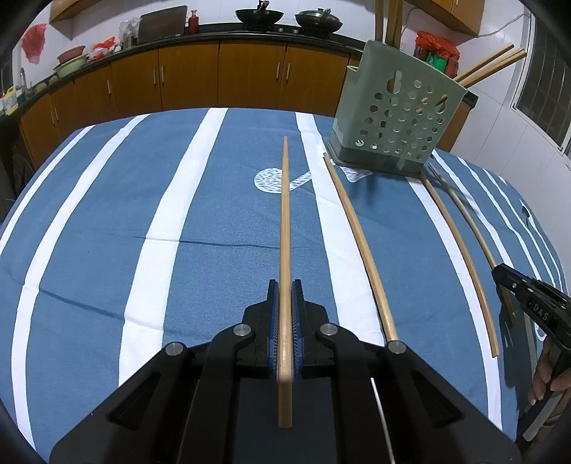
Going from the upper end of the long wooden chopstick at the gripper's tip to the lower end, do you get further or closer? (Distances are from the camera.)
Closer
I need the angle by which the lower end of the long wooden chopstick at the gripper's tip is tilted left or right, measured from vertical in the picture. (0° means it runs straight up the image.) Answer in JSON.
{"direction": "none", "degrees": 0}
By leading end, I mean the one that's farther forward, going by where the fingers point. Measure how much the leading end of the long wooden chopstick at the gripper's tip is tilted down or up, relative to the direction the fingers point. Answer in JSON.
{"direction": "up", "degrees": 34}
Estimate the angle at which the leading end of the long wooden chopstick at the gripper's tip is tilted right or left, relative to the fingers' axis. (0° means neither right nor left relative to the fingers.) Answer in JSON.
{"direction": "none", "degrees": 0}
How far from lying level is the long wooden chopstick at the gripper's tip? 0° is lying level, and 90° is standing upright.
2 degrees
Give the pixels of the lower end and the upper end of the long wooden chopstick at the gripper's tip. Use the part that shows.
(285, 427) and (285, 136)
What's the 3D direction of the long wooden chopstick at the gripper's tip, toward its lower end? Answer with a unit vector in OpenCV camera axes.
x=0.00, y=0.76, z=-0.65
